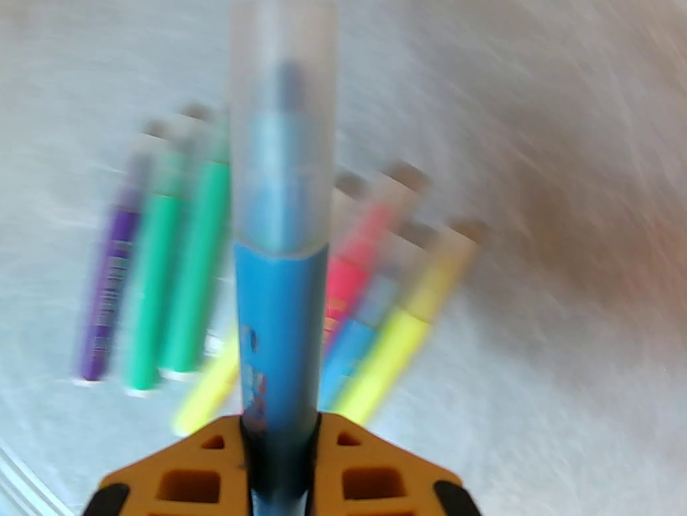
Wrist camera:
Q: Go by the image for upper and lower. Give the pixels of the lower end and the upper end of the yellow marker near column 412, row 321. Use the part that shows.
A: column 346, row 420 and column 470, row 217
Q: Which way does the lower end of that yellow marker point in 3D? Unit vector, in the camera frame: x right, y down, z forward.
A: x=-0.52, y=0.85, z=-0.07
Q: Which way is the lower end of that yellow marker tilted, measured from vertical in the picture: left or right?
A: Left
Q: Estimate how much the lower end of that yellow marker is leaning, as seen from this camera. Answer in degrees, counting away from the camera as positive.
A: -2
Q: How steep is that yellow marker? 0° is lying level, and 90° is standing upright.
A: 11 degrees
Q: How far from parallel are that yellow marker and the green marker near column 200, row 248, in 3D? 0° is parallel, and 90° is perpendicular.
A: 21 degrees
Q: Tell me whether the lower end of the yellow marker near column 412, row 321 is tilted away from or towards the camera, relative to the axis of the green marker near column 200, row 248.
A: Towards the camera
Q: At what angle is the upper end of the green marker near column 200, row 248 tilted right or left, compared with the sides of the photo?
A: Right by 11 degrees
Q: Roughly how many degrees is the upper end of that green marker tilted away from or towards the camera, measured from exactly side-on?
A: Towards the camera by 6 degrees
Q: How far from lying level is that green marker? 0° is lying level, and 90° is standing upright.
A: 3 degrees
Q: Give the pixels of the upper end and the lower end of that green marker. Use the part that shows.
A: column 227, row 116 and column 178, row 380
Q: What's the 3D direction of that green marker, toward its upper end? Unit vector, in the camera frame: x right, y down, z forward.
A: x=0.20, y=-0.98, z=-0.06
